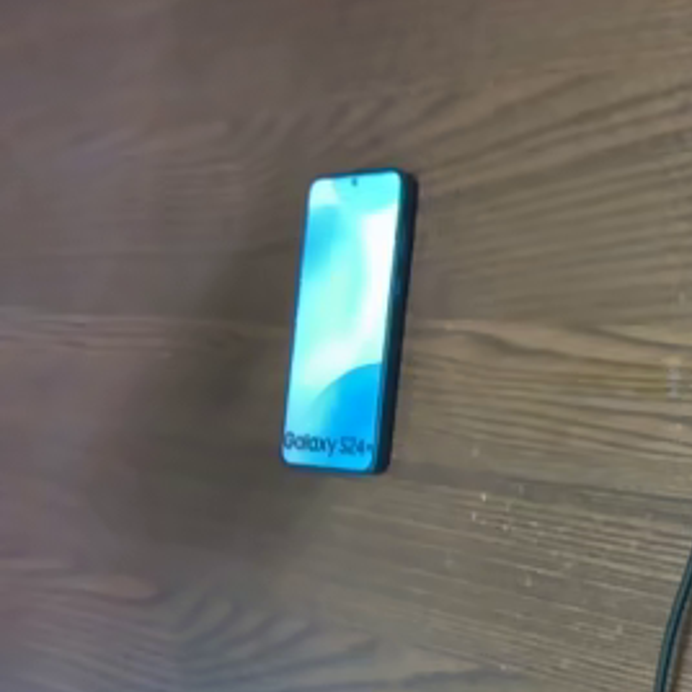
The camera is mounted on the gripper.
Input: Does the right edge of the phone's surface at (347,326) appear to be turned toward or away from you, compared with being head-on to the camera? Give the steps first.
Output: Normal (right, down, forward): x=-0.79, y=-0.15, z=-0.59
Result: toward me
